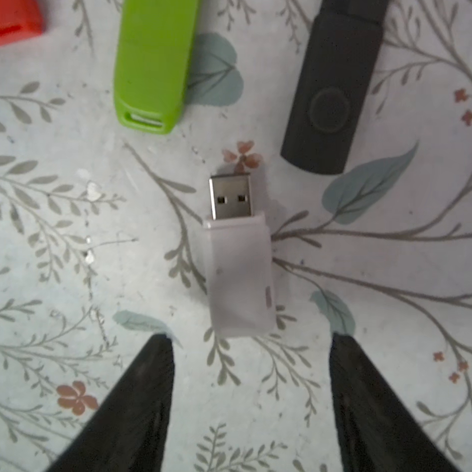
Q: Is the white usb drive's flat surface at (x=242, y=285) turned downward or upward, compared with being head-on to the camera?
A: down
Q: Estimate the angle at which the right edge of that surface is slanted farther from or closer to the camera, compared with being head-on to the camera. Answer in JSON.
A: {"direction": "closer", "degrees": 1}
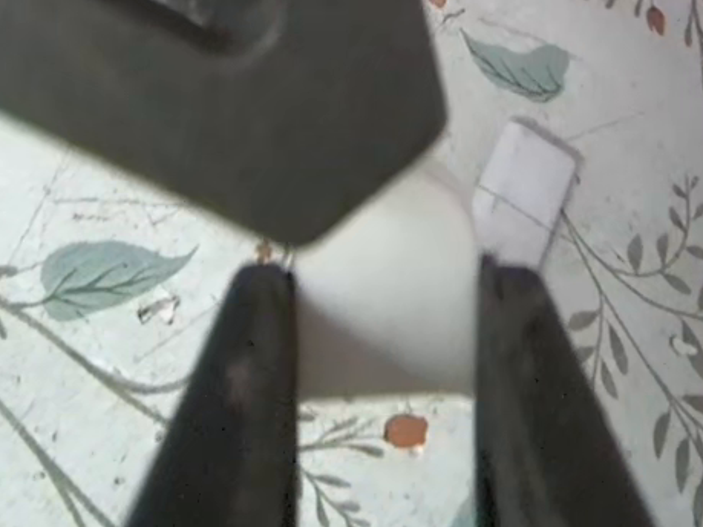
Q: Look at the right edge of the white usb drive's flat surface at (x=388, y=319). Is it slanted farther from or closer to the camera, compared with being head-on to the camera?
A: farther
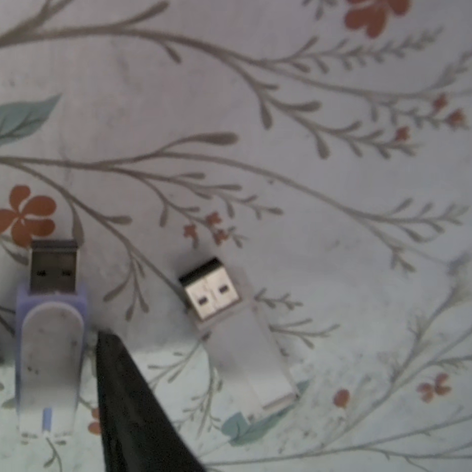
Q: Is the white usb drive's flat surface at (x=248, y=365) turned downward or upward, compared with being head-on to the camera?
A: down
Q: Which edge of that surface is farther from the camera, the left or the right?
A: right
